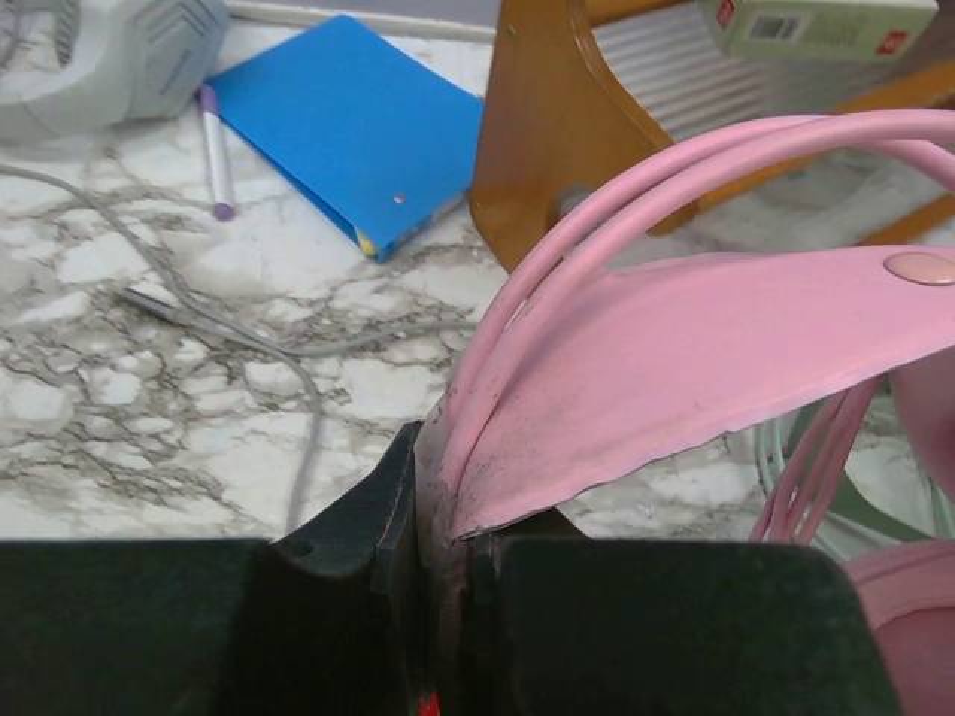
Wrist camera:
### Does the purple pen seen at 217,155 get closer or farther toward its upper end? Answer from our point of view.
farther

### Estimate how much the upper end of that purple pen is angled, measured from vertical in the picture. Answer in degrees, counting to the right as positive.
-8

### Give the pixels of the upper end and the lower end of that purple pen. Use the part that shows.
207,85 and 226,220

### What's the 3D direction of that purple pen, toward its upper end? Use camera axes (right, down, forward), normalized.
x=-0.29, y=-0.87, z=0.40

